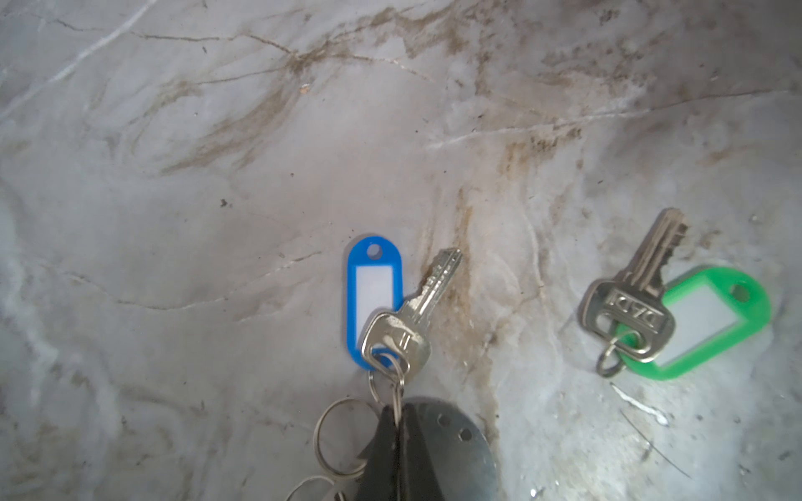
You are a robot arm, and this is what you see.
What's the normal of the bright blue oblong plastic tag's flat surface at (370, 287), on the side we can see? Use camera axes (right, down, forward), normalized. (-0.05, -0.22, -0.97)
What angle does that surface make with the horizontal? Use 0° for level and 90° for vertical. 4°
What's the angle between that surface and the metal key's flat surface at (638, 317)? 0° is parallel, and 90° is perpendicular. 13°
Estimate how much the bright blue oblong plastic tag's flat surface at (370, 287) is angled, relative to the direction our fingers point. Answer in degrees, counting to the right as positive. -6
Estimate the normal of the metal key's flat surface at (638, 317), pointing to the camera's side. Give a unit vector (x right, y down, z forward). (-0.25, -0.32, -0.91)
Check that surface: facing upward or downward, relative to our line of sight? up
